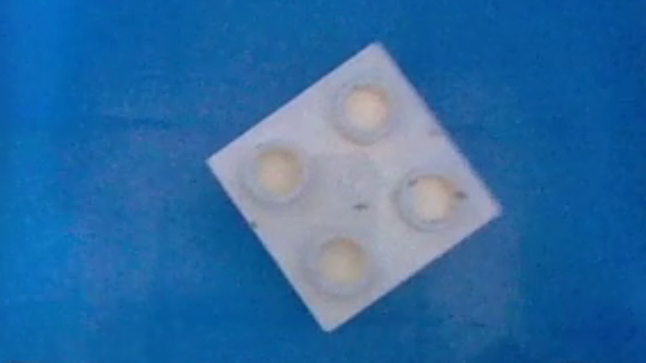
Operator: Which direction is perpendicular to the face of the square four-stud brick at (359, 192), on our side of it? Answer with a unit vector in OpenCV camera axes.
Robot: [0.07, 0.01, -1.00]
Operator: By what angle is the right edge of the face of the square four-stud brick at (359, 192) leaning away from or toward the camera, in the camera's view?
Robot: 6° away.
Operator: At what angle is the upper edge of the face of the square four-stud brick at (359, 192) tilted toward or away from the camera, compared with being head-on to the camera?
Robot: 1° toward.
